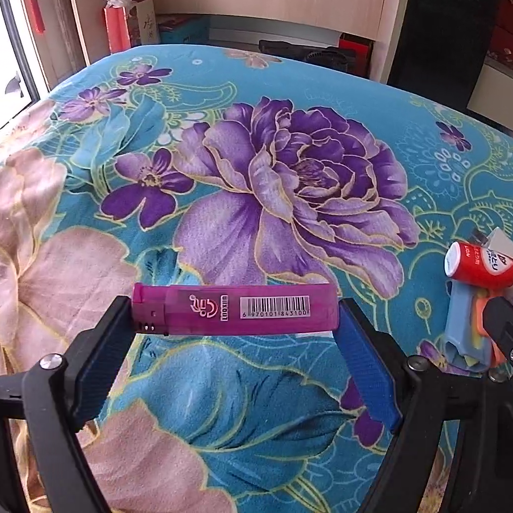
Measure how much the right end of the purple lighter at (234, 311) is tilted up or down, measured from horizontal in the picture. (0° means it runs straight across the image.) Up by 1°.
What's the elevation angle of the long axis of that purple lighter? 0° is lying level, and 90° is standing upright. 0°.
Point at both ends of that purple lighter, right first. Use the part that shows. (338, 305) and (131, 310)
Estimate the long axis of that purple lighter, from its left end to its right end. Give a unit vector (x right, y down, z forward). (0.99, -0.02, 0.11)
